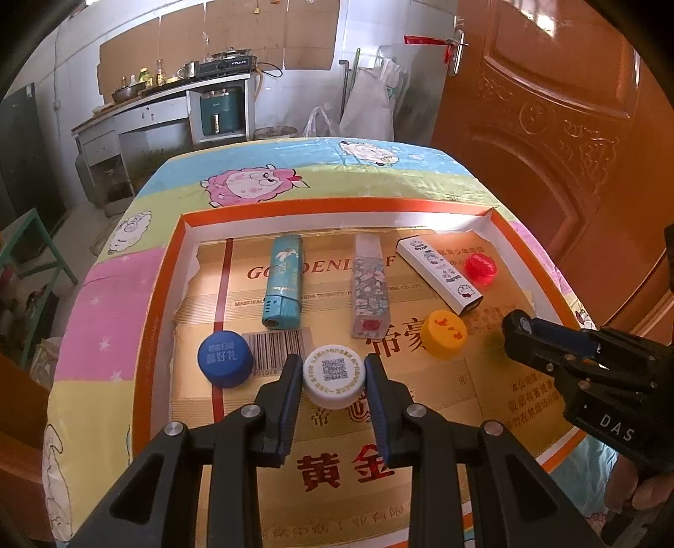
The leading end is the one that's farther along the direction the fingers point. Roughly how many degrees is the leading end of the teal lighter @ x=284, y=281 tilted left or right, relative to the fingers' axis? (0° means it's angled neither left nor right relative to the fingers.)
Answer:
7 deg left
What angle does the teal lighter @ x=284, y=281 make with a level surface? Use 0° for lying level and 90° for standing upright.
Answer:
4 deg
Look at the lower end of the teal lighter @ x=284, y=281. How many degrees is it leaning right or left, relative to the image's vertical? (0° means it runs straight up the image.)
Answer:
2 deg left
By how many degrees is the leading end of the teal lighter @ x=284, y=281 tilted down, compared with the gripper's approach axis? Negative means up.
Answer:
-32
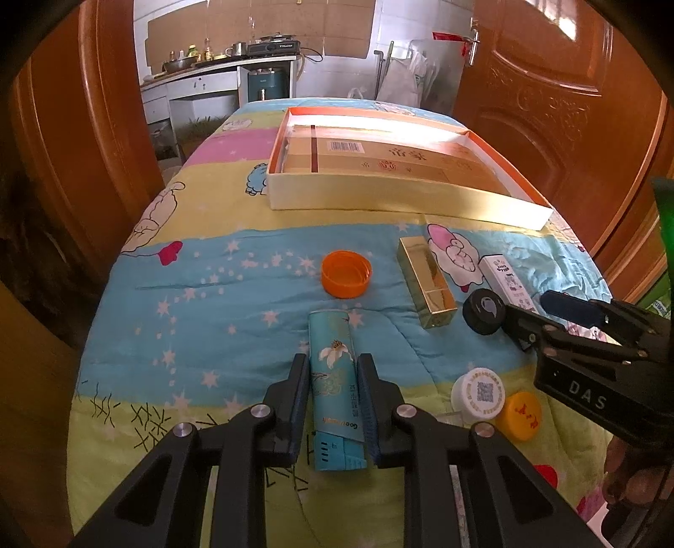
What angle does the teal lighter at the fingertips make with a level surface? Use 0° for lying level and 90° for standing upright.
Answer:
1 deg
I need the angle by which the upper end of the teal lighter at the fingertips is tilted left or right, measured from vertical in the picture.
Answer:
6 deg left
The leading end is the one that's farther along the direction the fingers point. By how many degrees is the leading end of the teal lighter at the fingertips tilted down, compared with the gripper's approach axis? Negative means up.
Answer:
-39
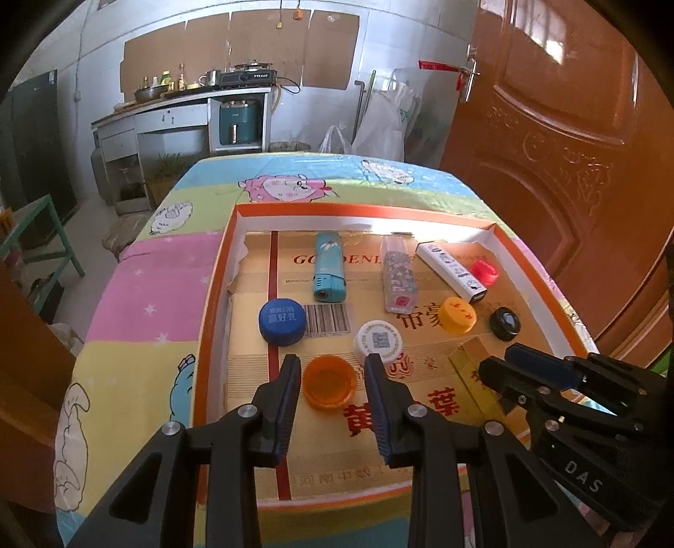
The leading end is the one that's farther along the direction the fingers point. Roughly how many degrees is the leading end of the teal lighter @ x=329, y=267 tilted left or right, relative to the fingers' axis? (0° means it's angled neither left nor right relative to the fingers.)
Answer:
1 deg left
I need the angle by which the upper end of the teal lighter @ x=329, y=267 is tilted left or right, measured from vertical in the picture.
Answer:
0 deg
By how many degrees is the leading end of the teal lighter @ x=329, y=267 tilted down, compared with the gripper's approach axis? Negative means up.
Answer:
-30
